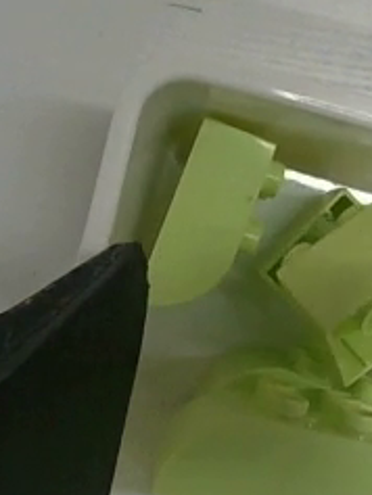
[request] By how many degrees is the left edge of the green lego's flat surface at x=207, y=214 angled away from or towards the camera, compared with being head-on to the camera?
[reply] 0°
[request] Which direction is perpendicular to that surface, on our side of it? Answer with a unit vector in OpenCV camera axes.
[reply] (-0.02, 0.02, -1.00)
